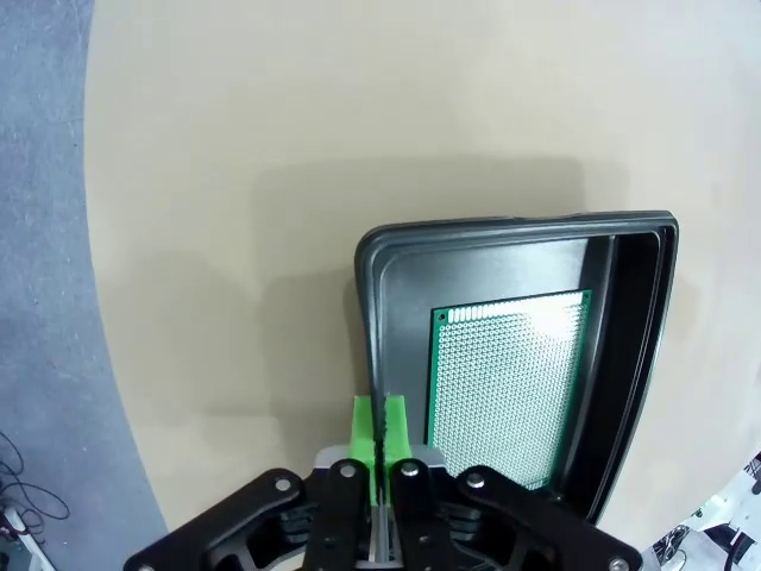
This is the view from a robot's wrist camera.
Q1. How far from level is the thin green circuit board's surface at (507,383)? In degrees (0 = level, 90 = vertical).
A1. 3 degrees

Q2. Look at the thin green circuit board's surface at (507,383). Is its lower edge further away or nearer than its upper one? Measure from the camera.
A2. further away

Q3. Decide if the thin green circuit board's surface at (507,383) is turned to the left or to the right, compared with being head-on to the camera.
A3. right

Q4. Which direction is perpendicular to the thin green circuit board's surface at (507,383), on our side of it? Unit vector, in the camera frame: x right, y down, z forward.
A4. (0.27, 0.31, -0.91)

